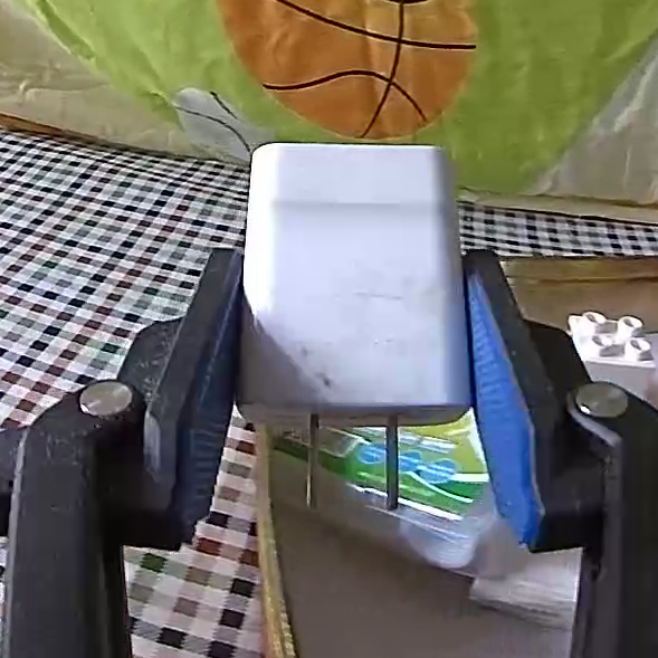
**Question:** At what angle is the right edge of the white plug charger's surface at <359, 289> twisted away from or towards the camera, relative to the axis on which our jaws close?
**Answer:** Away by 1°

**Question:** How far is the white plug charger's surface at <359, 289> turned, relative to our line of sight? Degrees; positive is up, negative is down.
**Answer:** 17

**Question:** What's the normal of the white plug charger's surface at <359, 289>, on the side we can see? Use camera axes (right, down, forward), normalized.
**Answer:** (-0.01, -0.24, -0.97)

